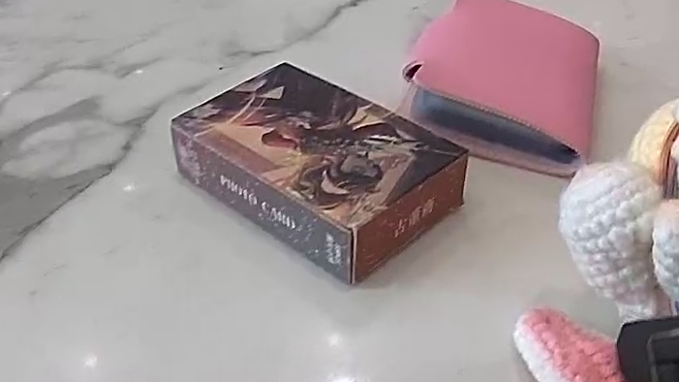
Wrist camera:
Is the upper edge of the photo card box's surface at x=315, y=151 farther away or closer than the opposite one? Farther away
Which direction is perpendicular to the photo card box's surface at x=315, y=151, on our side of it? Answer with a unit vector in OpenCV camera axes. x=-0.01, y=-0.78, z=-0.63
